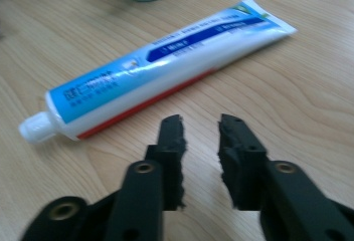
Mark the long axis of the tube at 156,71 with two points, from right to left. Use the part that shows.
288,5 and 24,138

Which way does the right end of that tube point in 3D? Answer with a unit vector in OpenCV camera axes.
(0.84, -0.49, 0.23)

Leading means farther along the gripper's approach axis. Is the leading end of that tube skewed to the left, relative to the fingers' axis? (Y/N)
N

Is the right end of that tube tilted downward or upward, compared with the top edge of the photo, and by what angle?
27° up.

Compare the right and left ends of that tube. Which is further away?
Right.

